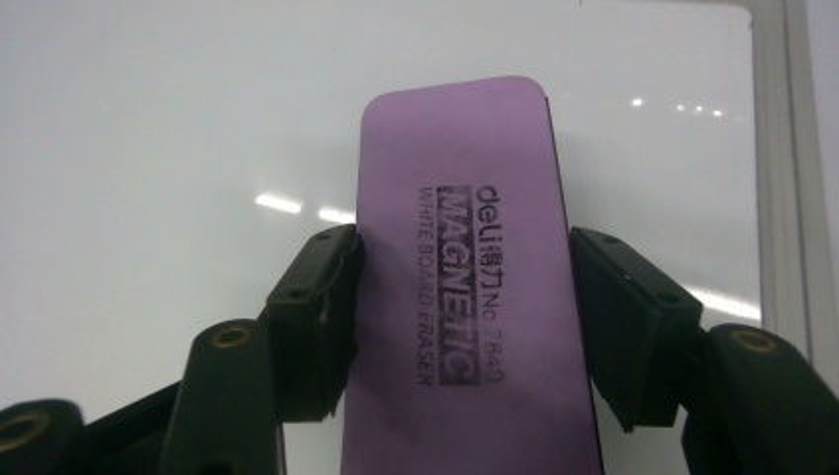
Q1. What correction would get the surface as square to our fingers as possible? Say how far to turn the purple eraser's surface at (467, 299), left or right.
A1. turn it right by 13°

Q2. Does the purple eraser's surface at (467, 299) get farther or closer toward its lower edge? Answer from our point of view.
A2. closer

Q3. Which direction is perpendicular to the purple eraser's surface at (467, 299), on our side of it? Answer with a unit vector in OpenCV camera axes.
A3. [-0.18, -0.33, -0.93]

